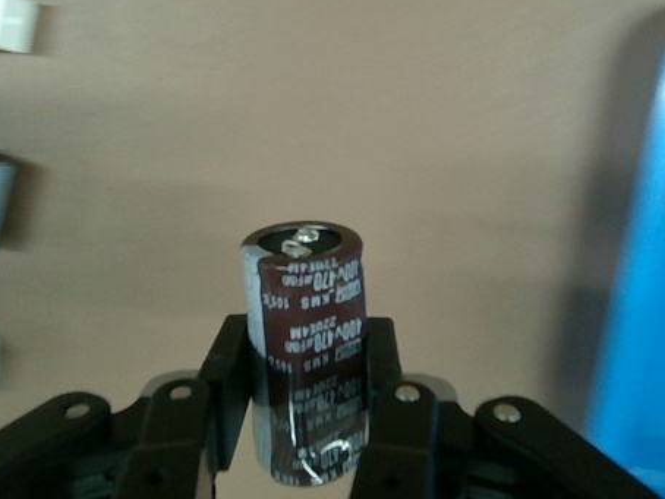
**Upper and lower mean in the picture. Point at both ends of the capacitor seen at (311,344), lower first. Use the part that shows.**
(316,484) and (306,221)

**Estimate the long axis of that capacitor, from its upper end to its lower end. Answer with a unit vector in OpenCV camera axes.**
(0.03, 0.95, 0.30)

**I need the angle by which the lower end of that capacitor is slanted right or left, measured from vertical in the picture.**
2 degrees right.

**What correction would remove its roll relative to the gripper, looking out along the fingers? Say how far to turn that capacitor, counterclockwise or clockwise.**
0 degrees.

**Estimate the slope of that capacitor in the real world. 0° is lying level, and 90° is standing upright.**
3 degrees.

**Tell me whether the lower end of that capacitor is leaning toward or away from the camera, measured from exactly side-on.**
Away from the camera.

